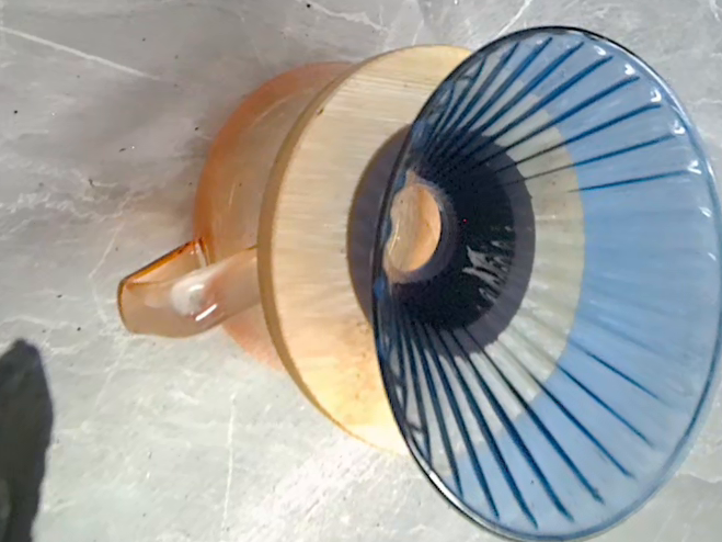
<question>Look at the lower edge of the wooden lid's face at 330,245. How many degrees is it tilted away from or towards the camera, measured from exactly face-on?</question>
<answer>away by 5 degrees</answer>
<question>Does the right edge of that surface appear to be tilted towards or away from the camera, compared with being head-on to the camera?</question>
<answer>away</answer>
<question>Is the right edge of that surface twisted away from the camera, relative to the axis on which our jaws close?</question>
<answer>yes</answer>
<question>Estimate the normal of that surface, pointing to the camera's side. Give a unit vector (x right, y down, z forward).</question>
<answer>[0.41, 0.10, -0.91]</answer>
